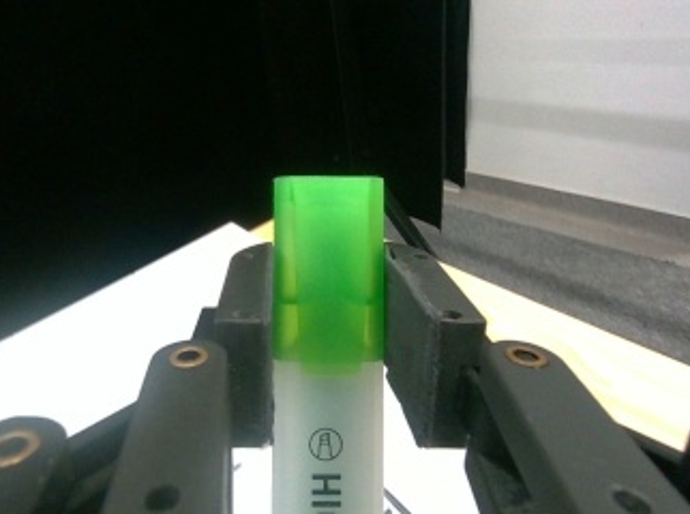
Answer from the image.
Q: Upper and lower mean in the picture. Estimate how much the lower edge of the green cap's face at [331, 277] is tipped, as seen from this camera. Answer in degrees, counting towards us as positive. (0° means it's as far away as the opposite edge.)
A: -4
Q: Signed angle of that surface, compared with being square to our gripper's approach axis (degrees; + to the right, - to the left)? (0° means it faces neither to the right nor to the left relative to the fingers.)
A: 1
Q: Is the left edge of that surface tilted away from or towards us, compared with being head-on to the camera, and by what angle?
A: 7 deg towards us
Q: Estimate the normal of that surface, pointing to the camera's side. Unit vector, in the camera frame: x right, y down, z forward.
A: (0.14, 0.02, -0.99)
